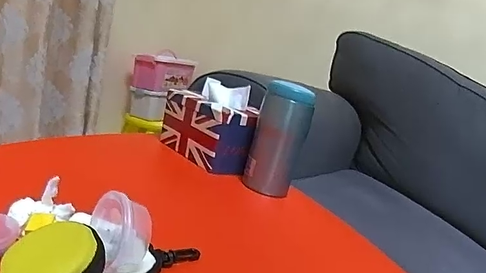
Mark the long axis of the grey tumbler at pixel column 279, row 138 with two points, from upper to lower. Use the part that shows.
column 291, row 82 and column 265, row 194
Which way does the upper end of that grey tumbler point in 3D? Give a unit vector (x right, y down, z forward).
x=0.20, y=-0.96, z=-0.19
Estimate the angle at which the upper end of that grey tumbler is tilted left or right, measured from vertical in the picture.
13° right.
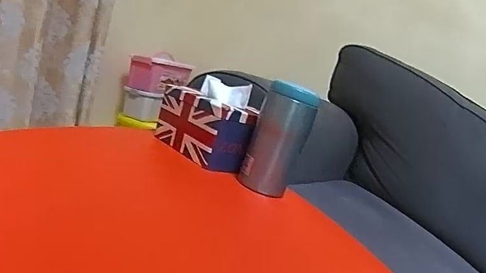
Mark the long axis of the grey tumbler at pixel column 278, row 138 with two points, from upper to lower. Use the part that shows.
column 299, row 86 and column 257, row 191
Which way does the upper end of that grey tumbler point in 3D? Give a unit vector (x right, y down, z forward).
x=0.33, y=-0.93, z=-0.16
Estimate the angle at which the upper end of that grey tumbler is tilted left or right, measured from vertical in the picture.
22° right.
